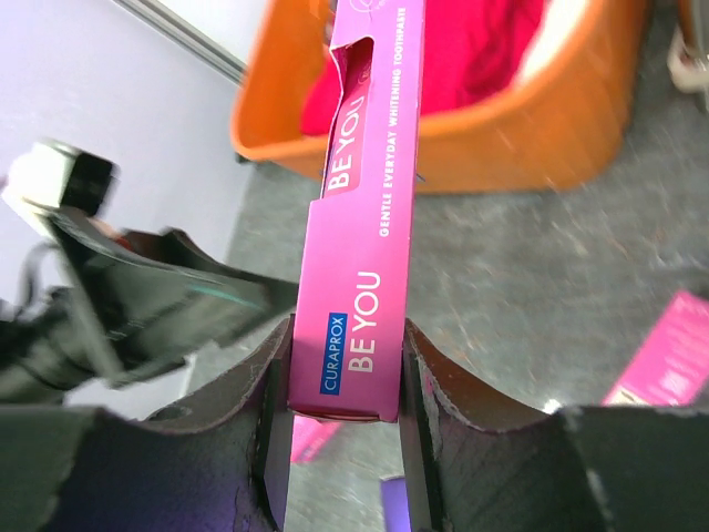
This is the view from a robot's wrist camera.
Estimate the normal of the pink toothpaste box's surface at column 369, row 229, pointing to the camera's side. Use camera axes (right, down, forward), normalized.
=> [-0.15, -0.28, -0.95]
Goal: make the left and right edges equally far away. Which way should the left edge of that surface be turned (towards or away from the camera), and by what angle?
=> Turn it 7° towards the camera.
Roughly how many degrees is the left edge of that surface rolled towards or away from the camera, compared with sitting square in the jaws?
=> 9° away from the camera.
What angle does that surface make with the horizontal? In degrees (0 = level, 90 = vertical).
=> 32°.
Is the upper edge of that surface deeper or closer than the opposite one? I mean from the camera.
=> Deeper.
